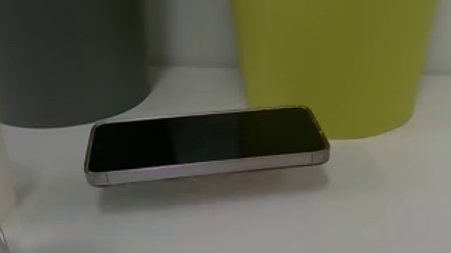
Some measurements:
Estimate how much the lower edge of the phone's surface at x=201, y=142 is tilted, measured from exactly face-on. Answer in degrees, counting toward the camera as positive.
63
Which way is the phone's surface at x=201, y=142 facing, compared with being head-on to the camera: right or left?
left
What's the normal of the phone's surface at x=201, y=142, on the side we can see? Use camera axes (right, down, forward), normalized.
(-0.07, -0.90, -0.42)
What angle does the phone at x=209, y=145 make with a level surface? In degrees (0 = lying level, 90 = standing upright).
0°
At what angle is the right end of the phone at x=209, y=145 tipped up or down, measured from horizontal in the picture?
up by 6°
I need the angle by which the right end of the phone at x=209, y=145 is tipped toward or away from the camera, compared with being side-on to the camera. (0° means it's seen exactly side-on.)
away from the camera by 2°
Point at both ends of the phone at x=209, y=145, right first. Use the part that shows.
x=328, y=132 and x=83, y=158
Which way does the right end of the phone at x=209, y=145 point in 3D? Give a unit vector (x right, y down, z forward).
(0.99, -0.11, 0.07)
